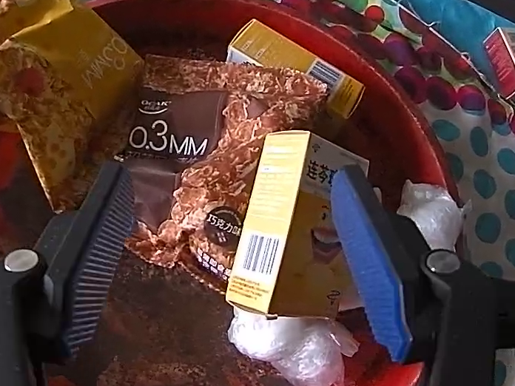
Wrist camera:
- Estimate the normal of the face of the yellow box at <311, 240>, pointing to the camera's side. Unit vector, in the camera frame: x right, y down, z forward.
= [0.59, 0.07, -0.81]
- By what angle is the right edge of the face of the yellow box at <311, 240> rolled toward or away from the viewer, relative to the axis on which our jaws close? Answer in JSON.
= {"direction": "away", "degrees": 32}
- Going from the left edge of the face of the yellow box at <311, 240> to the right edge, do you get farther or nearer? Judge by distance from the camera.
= Farther.
